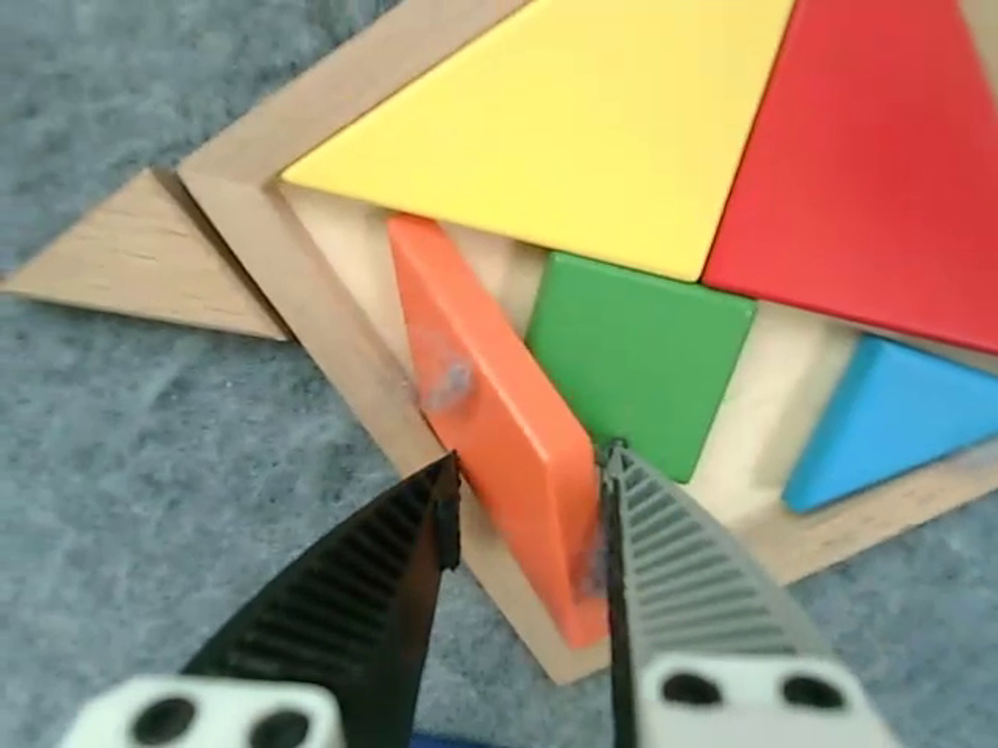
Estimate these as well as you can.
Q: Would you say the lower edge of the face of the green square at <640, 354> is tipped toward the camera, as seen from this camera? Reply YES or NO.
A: NO
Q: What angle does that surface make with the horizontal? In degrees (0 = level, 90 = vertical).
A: 3°
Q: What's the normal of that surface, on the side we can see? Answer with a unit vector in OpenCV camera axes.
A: x=-0.09, y=0.37, z=-0.92
